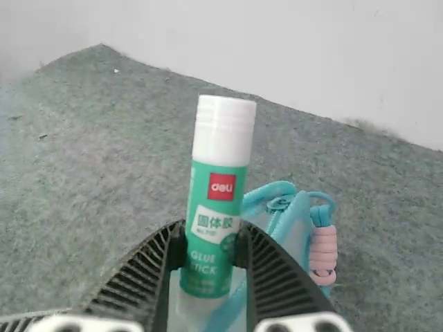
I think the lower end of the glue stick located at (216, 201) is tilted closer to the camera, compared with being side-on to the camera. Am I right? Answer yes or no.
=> No.
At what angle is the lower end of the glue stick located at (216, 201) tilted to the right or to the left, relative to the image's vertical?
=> To the left by 6 degrees.
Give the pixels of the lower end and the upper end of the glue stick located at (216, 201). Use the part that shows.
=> (204, 315) and (227, 97)
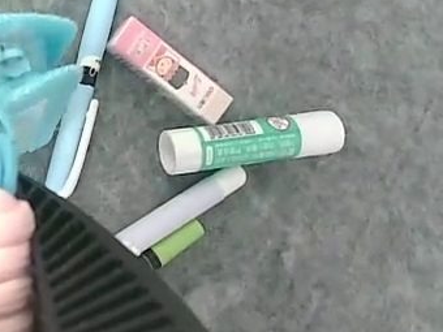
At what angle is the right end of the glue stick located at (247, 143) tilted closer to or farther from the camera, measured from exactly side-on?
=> Farther from the camera by 29 degrees.
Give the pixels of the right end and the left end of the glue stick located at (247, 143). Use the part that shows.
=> (345, 131) and (159, 153)
